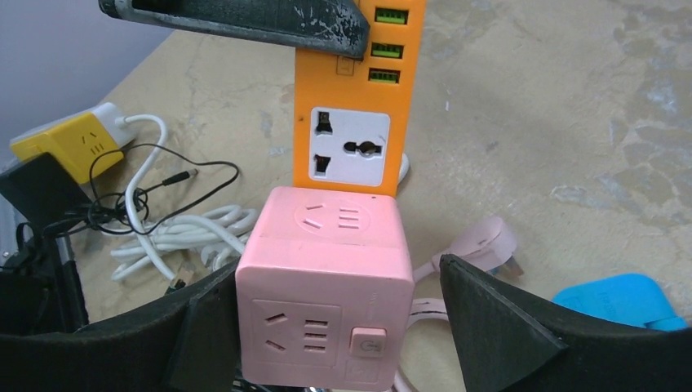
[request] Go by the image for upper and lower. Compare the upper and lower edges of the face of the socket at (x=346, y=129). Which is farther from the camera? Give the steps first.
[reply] Normal (right, down, forward): [-0.02, 0.38, -0.93]
Result: The lower edge
